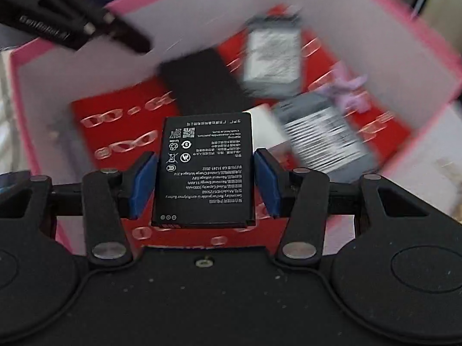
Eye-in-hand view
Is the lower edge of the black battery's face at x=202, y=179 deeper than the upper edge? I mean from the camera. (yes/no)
no
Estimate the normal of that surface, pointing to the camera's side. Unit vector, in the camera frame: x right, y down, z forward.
[-0.06, -0.39, -0.92]
